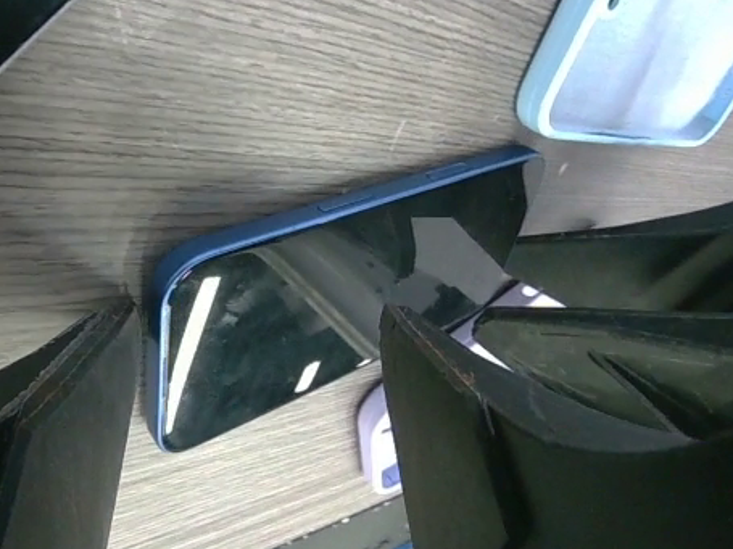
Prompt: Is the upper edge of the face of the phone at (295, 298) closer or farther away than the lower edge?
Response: Closer.

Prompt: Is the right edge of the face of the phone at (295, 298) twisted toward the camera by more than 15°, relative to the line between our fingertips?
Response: No.

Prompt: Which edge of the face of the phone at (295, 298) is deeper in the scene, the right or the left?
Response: Right.

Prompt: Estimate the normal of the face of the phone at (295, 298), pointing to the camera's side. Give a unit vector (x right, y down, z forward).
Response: [0.65, 0.55, -0.53]

